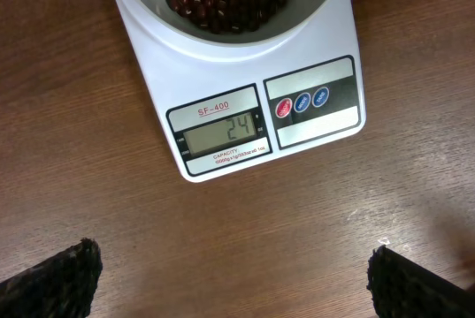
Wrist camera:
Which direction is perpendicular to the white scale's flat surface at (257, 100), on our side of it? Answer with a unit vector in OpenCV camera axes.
x=0.11, y=0.33, z=-0.94
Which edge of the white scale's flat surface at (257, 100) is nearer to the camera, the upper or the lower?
Upper
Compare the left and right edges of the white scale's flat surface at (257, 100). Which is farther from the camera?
Right
